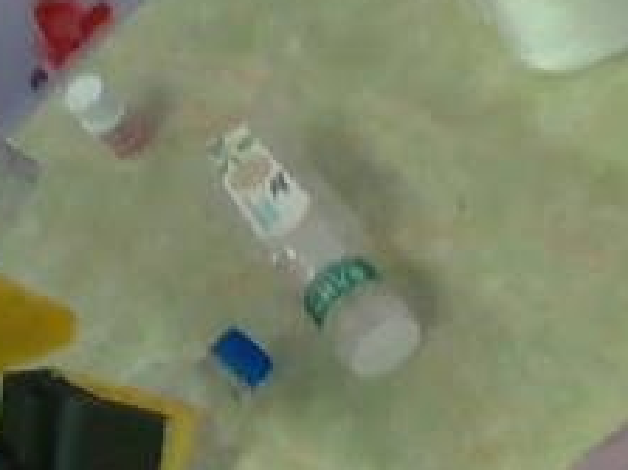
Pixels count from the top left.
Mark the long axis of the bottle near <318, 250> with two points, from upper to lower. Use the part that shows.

<235, 128> and <398, 367>

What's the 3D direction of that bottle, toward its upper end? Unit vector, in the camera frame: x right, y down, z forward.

x=-0.48, y=-0.72, z=0.51

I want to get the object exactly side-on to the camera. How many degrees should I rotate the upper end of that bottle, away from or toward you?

turn it 30 degrees toward me

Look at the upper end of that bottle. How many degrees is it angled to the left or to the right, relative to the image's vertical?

34 degrees to the left

